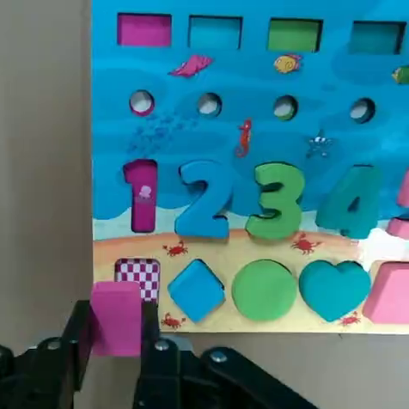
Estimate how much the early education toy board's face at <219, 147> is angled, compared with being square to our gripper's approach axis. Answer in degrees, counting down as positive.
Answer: 4
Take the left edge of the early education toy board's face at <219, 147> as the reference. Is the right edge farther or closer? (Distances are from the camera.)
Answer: farther
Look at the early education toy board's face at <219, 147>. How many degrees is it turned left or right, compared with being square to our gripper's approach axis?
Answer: 2° right
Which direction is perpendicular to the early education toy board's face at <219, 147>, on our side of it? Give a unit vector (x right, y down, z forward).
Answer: x=0.21, y=0.18, z=-0.96
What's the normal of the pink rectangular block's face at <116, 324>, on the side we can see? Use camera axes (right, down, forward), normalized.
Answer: x=0.30, y=0.05, z=-0.95
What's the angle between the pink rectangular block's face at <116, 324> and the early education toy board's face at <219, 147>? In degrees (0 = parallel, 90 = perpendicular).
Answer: 9°
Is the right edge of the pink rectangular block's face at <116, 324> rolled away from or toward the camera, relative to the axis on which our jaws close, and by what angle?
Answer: 7° away
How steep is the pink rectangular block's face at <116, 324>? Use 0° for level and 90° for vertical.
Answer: 11°
